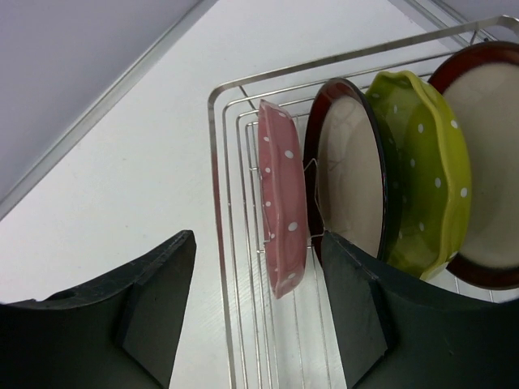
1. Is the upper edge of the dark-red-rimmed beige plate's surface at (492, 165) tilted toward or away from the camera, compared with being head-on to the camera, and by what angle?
1° toward.
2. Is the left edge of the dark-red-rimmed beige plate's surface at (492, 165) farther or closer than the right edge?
Farther.
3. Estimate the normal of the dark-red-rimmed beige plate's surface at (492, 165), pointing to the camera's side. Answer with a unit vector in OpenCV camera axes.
x=-0.99, y=0.04, z=-0.10
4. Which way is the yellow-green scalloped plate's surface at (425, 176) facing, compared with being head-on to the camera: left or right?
Left.
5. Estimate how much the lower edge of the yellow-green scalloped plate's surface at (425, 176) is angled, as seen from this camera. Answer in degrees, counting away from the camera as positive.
7
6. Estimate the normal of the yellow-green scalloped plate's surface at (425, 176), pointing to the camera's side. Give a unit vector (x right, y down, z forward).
x=-1.00, y=0.06, z=0.03
